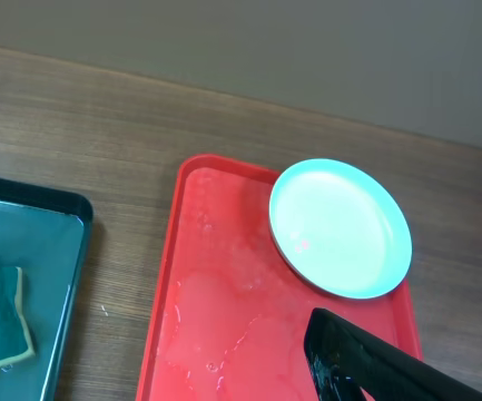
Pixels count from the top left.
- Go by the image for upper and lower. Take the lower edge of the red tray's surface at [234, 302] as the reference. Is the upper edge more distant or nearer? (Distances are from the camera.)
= More distant.
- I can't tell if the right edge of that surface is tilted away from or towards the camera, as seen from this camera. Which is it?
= Away.
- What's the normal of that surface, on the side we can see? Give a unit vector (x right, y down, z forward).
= [0.38, -0.50, -0.78]
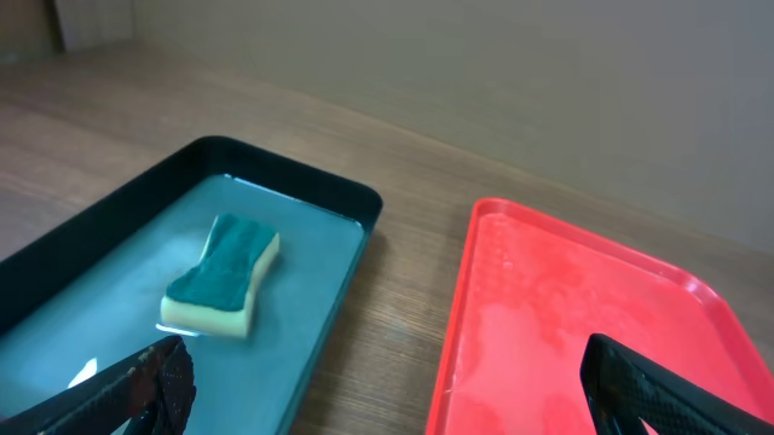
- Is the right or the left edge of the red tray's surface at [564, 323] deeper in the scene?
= Right.
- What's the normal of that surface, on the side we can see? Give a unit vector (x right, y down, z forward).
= [0.26, -0.77, -0.58]
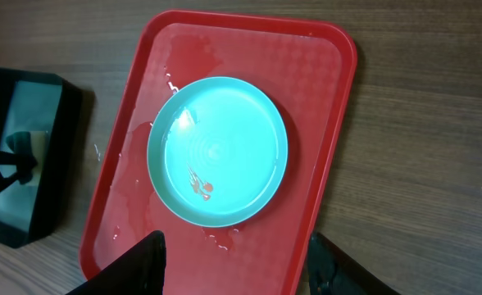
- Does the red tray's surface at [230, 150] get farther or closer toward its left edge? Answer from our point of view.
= Farther.
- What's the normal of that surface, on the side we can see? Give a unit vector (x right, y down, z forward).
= [-0.29, -0.11, -0.95]
